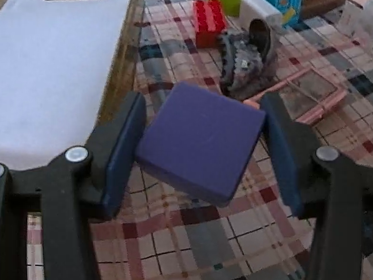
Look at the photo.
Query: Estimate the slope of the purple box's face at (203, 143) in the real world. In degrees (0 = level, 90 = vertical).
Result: 16 degrees.
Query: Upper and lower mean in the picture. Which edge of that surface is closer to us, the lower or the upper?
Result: The lower edge.
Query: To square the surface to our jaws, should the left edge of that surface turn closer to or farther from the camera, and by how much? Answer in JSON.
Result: {"turn": "closer", "degrees": 2}
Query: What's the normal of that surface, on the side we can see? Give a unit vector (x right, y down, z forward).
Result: [-0.07, -0.36, -0.93]
